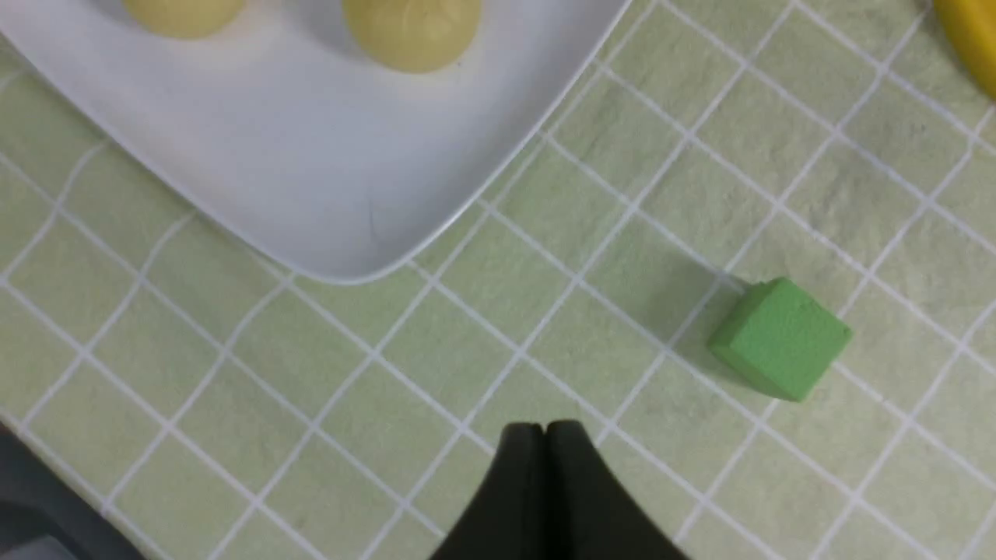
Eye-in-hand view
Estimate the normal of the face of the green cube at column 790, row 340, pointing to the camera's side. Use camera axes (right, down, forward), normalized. [-0.03, -0.12, -0.99]
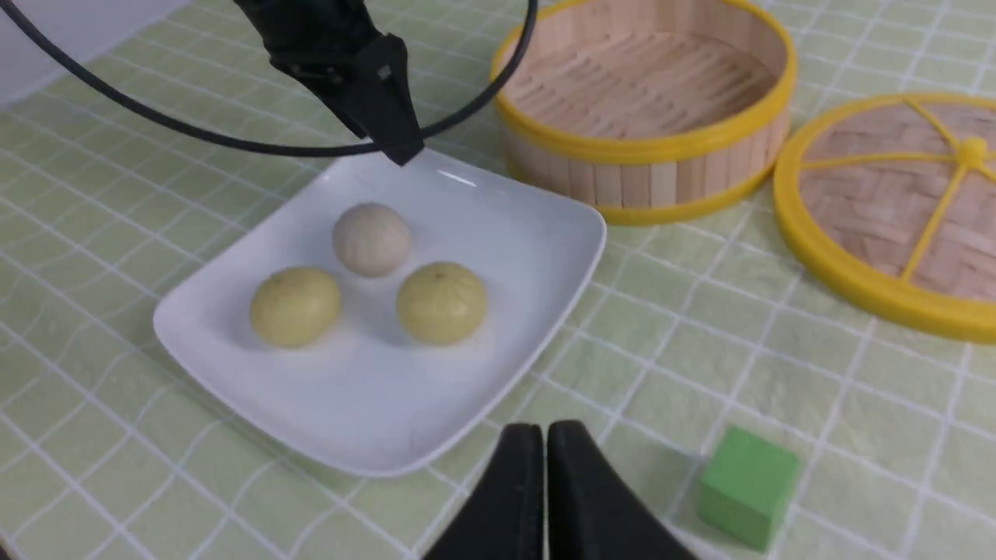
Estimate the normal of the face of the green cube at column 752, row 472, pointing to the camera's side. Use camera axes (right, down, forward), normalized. [-0.14, -0.68, -0.72]
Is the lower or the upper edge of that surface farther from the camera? Upper
